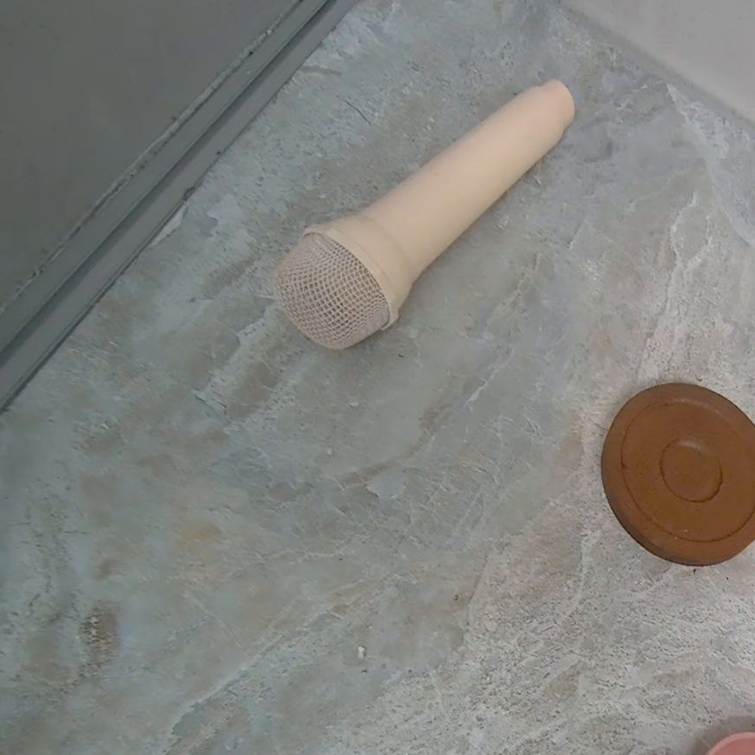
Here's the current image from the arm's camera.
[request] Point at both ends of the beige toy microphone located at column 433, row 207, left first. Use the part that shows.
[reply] column 297, row 327 and column 567, row 88
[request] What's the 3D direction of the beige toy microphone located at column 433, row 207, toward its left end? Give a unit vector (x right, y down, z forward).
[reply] (-0.61, 0.66, -0.45)
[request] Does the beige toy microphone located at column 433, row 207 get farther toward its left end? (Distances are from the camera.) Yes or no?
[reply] no
